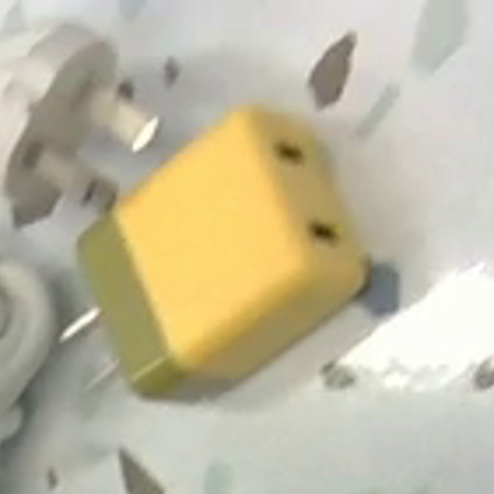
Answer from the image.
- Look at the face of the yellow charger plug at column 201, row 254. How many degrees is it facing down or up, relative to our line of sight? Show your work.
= Normal (right, down, forward): (-0.51, -0.13, -0.85)
Result: Up by 8°.
